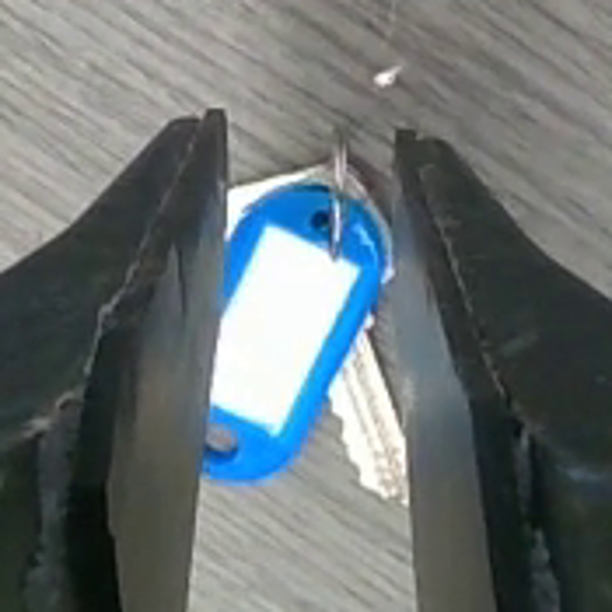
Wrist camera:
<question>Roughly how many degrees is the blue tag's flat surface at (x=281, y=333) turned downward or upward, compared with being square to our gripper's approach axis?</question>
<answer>37 degrees up</answer>
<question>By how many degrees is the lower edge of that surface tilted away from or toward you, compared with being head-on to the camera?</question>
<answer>26 degrees away</answer>
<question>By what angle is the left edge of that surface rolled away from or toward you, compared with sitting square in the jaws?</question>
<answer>6 degrees away</answer>
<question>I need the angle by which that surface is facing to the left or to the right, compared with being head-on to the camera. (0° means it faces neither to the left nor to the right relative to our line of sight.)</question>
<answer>8 degrees left</answer>
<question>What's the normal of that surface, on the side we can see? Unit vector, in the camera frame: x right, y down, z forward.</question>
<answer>[-0.11, 0.42, -0.90]</answer>
